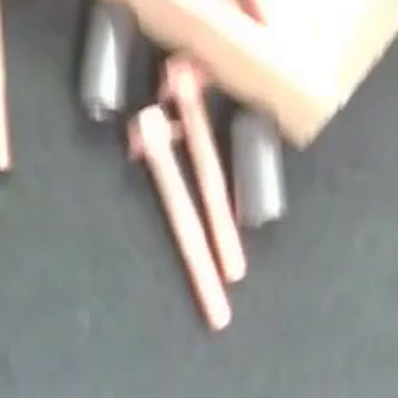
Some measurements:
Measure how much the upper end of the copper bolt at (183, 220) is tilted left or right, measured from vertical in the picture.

left by 21°

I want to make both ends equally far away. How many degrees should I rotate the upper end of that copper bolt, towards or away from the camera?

turn it away from the camera by 2°

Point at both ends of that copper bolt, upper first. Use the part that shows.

(141, 110) and (225, 327)

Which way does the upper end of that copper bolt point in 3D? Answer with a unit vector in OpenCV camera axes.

[-0.37, -0.93, -0.01]

